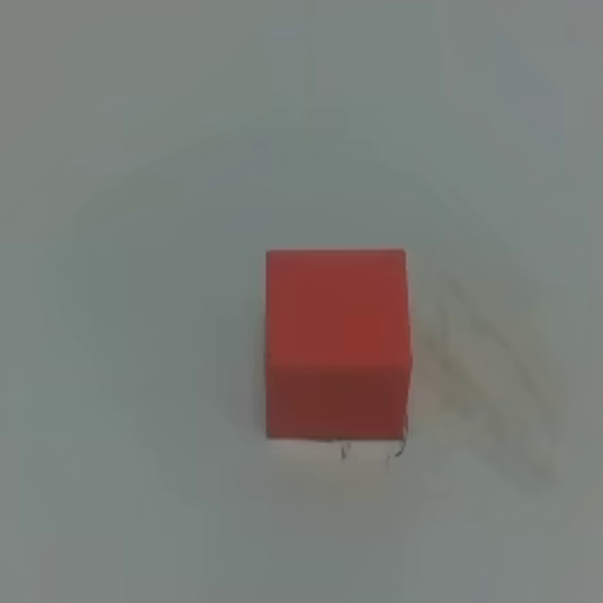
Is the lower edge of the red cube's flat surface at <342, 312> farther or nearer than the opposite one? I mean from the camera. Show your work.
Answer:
Normal (right, down, forward): [-0.03, -0.54, -0.84]
Result: Nearer
